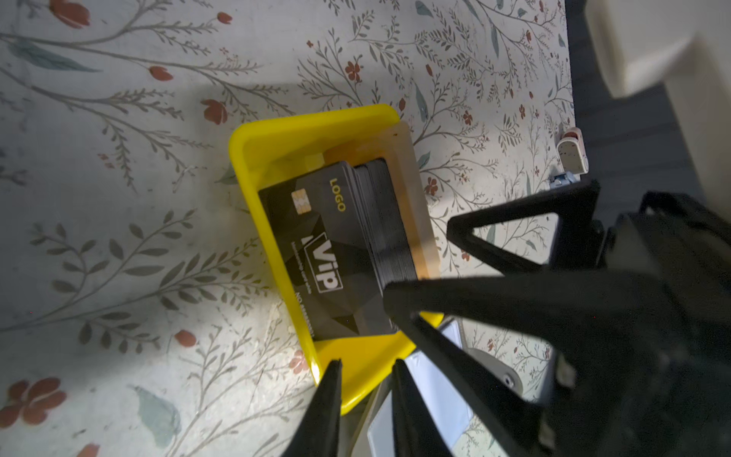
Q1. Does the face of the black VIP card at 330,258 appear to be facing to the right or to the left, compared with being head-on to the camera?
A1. To the left

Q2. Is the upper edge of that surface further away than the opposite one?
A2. No

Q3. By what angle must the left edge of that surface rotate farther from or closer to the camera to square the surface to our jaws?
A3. Turn it closer to the camera by 12 deg

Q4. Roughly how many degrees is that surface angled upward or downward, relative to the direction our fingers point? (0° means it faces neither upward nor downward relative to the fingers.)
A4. Upward by 10 deg

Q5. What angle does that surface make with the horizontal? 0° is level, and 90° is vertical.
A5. 50 deg

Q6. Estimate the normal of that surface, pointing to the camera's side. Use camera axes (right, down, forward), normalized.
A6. x=-0.20, y=0.28, z=-0.94

